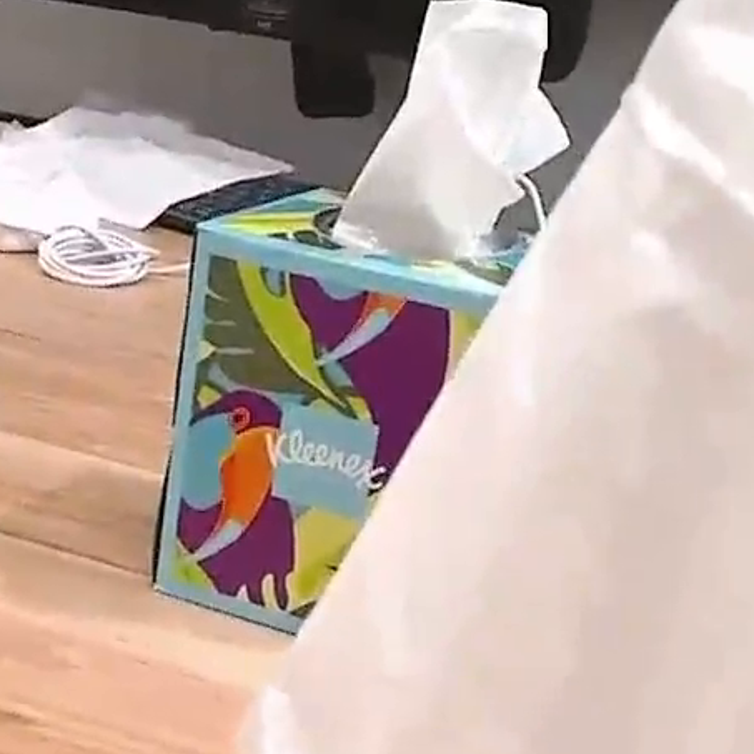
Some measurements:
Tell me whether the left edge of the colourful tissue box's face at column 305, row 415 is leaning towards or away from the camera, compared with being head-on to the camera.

Away

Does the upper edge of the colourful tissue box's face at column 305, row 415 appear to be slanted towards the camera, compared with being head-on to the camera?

Yes

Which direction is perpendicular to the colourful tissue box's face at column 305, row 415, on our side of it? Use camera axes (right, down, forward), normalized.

x=-0.32, y=0.21, z=-0.92

